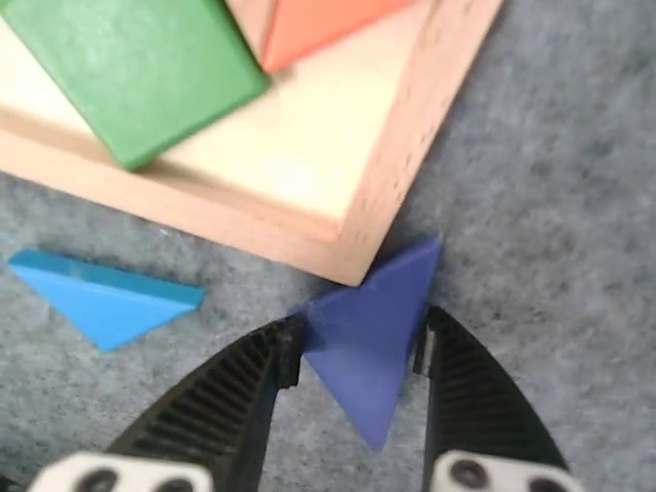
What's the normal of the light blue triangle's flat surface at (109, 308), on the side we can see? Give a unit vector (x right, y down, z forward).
[-0.07, 0.57, -0.82]
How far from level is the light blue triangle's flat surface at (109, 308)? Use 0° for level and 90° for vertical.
2 deg
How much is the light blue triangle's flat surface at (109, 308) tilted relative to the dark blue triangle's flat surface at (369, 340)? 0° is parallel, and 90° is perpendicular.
6 deg
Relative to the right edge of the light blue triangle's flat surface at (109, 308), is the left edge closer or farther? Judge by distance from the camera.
Farther
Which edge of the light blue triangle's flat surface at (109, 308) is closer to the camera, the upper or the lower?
Upper
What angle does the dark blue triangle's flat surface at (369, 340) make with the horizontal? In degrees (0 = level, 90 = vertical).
6 deg
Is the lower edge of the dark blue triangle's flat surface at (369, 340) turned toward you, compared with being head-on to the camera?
No
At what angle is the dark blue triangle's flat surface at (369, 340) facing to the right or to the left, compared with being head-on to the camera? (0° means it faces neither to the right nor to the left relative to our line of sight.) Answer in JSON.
{"direction": "left", "degrees": 7}
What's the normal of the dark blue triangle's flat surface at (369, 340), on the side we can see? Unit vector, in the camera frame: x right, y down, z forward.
[-0.16, 0.52, -0.84]
